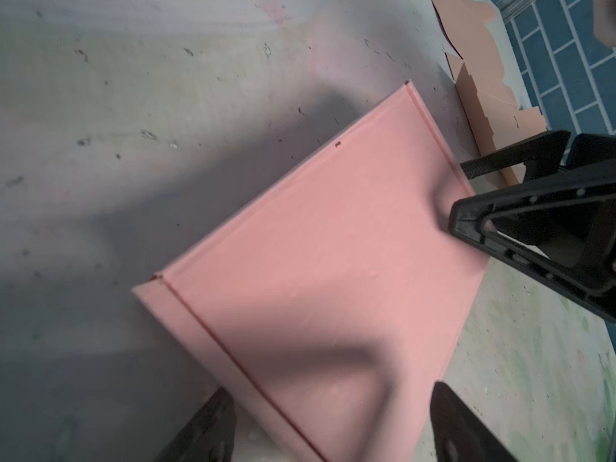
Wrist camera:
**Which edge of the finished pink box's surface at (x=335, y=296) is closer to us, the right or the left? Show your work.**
Normal (right, down, forward): (0.50, -0.22, -0.84)
Result: The left edge.

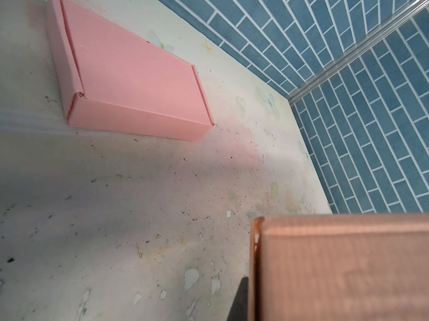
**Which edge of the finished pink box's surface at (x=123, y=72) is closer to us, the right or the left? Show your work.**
Normal (right, down, forward): (0.63, -0.42, -0.65)
Result: The left edge.

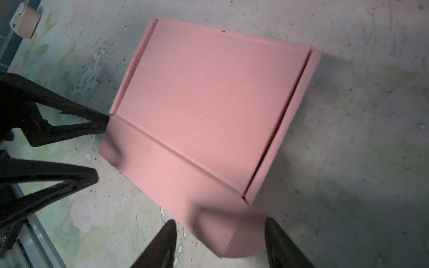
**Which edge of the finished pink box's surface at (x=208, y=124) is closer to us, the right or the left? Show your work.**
Normal (right, down, forward): (-0.36, -0.21, -0.91)
Result: The right edge.

